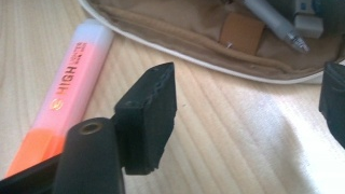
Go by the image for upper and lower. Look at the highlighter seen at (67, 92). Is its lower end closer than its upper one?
yes
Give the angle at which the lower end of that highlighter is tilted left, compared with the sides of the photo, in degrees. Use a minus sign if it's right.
26
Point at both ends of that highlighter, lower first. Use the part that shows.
(26, 178) and (100, 22)
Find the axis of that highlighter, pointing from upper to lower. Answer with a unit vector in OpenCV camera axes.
[-0.24, 0.94, -0.25]
